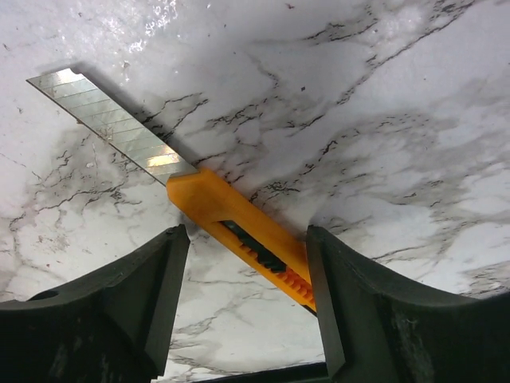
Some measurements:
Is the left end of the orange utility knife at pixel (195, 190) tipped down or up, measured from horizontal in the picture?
Up

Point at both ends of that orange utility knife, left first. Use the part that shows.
(42, 65) and (326, 296)

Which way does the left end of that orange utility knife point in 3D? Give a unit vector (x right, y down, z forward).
x=-0.74, y=-0.63, z=-0.24

